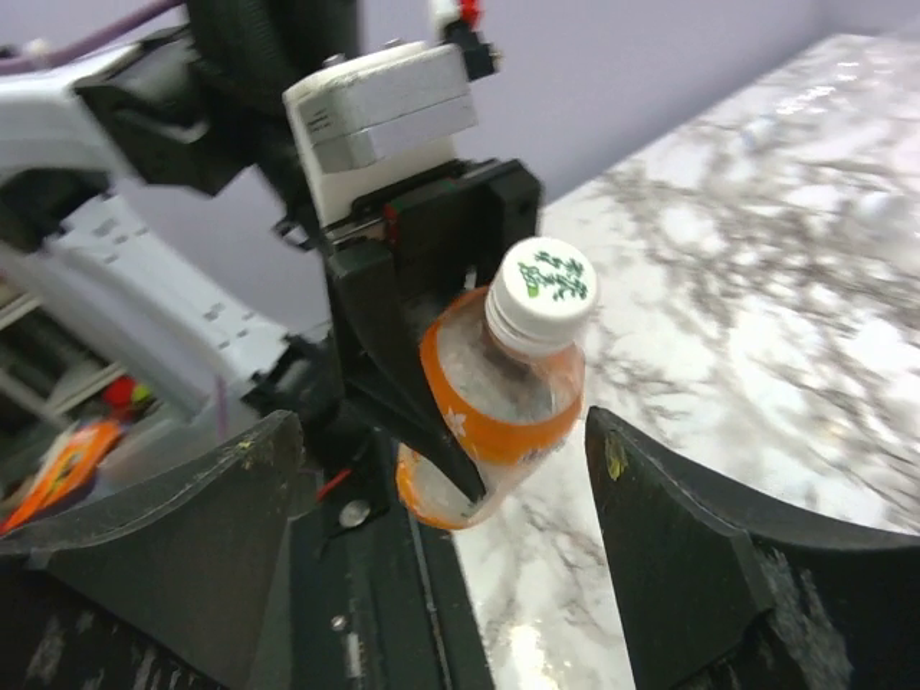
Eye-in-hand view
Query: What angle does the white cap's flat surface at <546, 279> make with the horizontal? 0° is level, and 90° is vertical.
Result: 39°.
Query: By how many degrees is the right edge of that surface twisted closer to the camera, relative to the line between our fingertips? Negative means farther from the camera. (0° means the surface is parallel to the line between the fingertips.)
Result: -7
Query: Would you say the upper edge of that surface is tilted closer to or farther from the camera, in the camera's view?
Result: Farther from the camera.
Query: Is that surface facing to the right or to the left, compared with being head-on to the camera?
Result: To the right.
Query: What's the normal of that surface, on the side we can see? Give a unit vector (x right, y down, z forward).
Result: (0.12, -0.46, -0.88)
